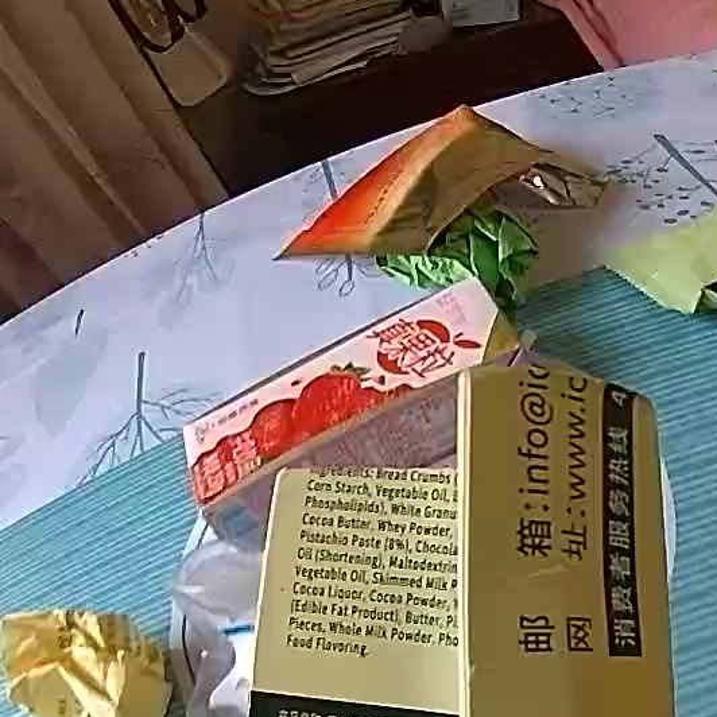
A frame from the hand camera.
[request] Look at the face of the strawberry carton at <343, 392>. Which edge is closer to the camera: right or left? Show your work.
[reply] Normal (right, down, forward): [-0.36, -0.66, -0.66]
Result: the right edge
